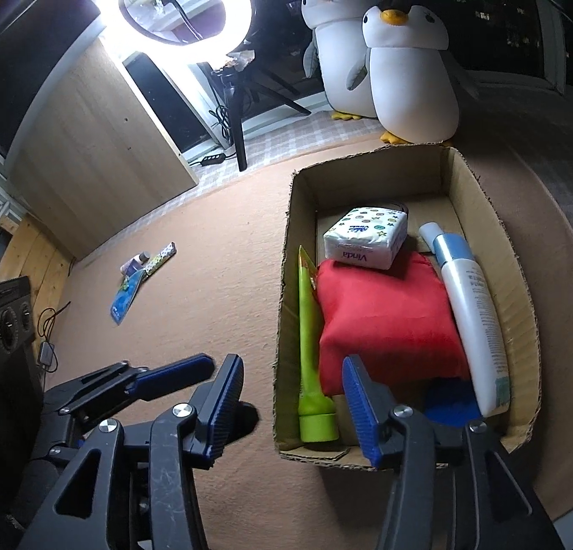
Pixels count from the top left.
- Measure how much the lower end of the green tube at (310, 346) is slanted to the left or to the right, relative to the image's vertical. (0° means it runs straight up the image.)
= to the right by 3°
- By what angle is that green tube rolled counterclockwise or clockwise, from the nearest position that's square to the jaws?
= counterclockwise by 3°
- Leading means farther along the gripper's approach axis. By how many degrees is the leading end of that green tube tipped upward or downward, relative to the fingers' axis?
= upward by 46°
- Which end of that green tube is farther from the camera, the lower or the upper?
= the upper end
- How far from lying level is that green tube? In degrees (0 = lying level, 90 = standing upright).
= 1°
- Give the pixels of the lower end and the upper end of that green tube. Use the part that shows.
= (315, 443) and (303, 248)
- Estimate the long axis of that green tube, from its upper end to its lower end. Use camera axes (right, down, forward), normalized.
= (0.02, 0.84, -0.55)
